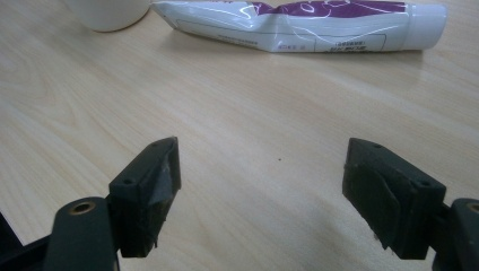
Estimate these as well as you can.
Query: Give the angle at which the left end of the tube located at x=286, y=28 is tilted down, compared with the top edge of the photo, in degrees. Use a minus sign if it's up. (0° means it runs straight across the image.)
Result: -3
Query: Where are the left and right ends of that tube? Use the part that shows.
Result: x=154, y=21 and x=440, y=37
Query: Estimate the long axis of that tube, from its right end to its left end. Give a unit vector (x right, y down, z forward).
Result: x=-0.97, y=-0.14, z=0.18
